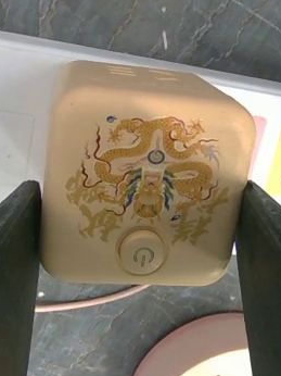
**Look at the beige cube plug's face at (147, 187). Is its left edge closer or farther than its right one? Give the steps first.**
Normal (right, down, forward): [0.14, 0.36, -0.92]
Result: Closer

